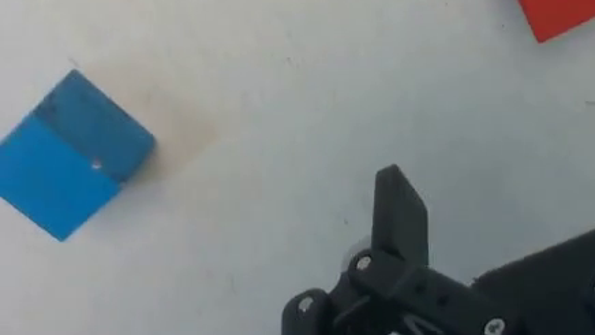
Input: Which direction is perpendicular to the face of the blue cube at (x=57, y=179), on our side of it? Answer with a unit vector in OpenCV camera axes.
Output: (-0.16, 0.49, -0.86)
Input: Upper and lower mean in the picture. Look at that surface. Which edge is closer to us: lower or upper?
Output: The upper edge.
